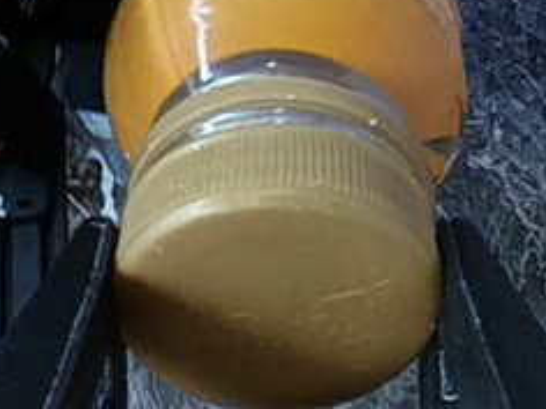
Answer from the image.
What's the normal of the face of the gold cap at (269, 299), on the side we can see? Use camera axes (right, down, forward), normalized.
x=-0.04, y=0.55, z=-0.84
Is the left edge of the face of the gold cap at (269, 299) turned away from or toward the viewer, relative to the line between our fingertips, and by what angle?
2 deg away
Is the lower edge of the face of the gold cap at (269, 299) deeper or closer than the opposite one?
Deeper
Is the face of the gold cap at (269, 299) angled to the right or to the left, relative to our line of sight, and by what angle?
3 deg left
